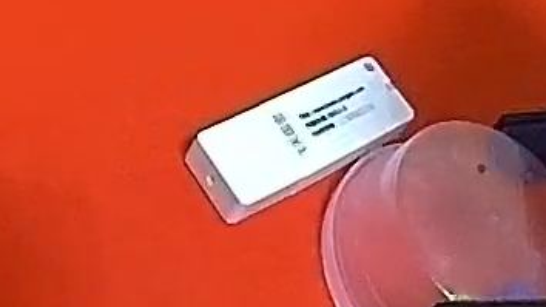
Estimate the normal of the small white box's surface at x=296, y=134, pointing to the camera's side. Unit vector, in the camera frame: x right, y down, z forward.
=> (0.39, -0.49, -0.78)
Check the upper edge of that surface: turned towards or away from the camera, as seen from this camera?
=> away
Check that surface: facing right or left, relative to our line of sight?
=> right
